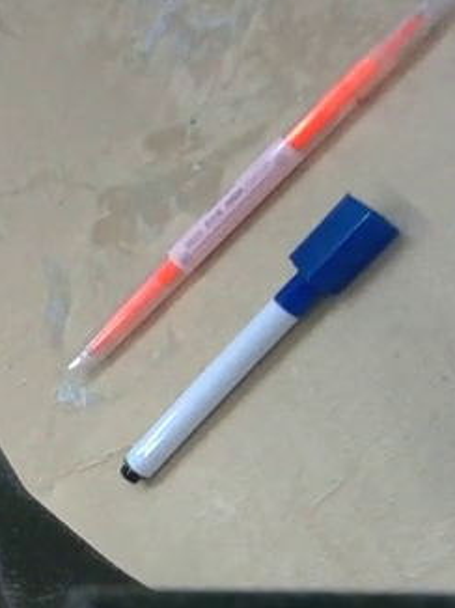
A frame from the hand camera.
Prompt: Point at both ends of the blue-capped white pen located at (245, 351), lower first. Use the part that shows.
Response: (125, 478) and (377, 212)

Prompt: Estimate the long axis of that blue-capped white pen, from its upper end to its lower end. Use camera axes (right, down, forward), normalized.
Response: (-0.63, 0.74, 0.23)

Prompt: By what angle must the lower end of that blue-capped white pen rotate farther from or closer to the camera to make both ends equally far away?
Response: Turn it closer to the camera by 16 deg

